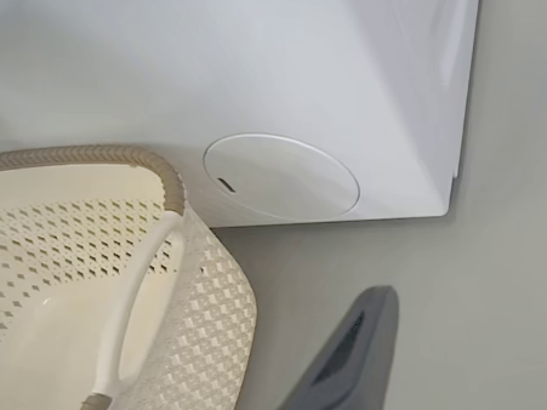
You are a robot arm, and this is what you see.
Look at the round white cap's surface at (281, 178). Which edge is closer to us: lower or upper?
Upper.
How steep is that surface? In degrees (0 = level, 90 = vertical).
89°.
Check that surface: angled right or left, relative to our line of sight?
Left.
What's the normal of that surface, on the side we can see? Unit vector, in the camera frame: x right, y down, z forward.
[-0.23, 0.84, -0.49]
